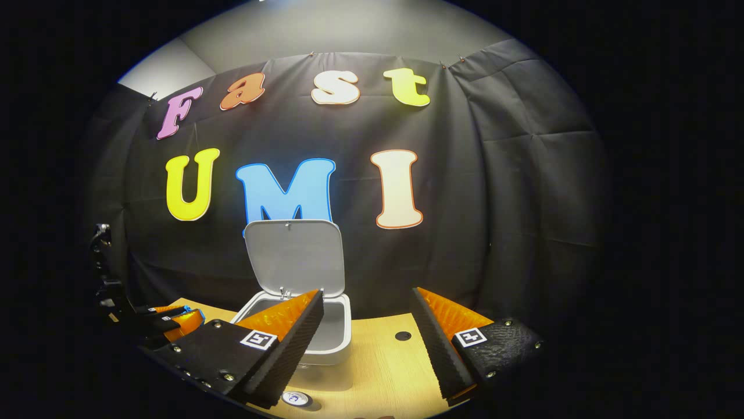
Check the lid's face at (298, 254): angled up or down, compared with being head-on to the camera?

Down.

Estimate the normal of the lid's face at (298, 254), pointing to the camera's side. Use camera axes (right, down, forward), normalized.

[0.19, 0.28, -0.94]

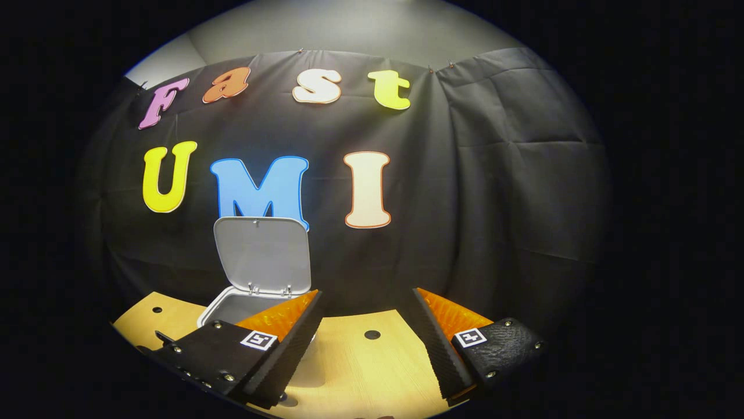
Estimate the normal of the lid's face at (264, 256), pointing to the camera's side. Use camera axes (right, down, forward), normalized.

[0.31, 0.31, -0.90]

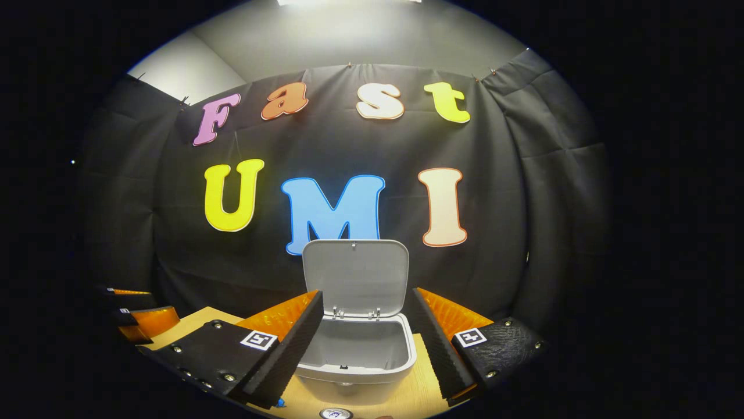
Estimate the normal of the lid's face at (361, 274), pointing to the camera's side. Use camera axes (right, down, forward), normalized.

[0.05, 0.21, -0.98]

